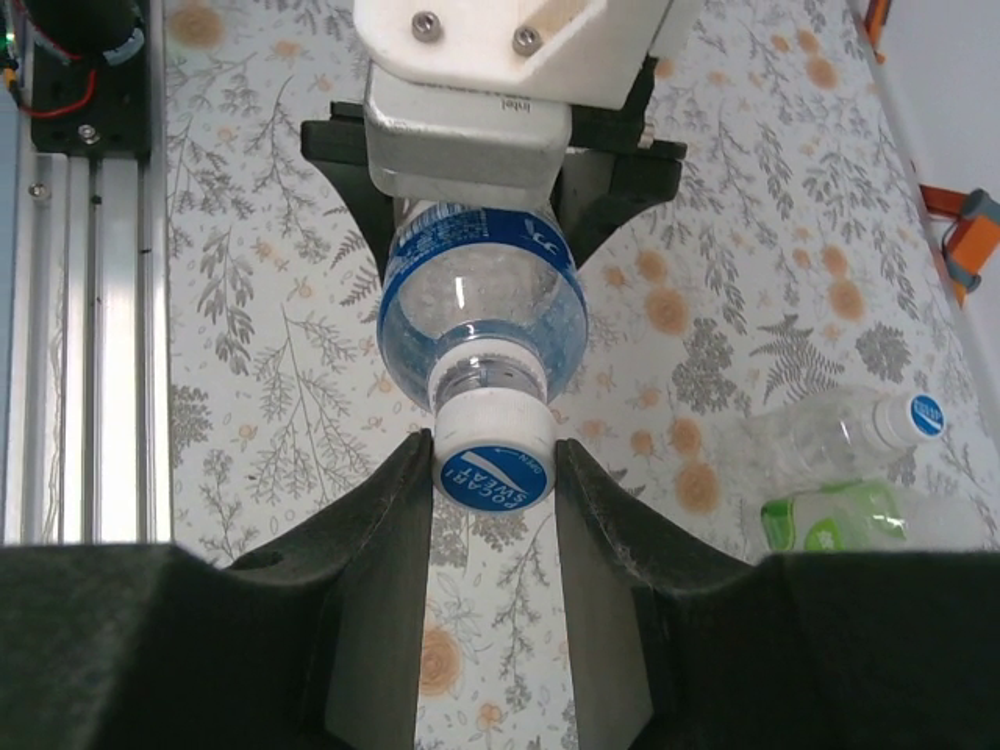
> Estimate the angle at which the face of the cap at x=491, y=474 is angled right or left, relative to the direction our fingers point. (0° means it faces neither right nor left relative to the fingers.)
Right by 1 degree.
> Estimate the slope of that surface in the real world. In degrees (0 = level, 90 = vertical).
52 degrees.
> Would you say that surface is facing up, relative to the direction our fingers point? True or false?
True.
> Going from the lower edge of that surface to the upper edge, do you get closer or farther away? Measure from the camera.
Closer.
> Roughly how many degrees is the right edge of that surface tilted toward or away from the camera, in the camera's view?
0 degrees.
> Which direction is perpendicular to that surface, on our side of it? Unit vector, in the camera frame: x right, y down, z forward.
[0.02, 0.57, -0.82]
